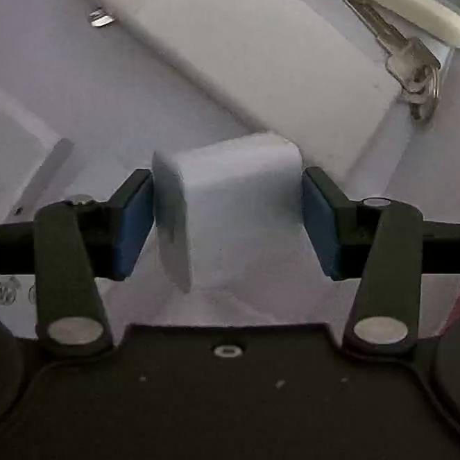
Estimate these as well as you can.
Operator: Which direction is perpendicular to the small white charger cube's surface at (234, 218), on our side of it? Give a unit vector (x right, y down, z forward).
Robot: (0.31, 0.48, -0.82)
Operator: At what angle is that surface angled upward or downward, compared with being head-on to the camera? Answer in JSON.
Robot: {"direction": "down", "degrees": 30}
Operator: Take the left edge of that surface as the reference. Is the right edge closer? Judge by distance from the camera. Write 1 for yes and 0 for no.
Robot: 0
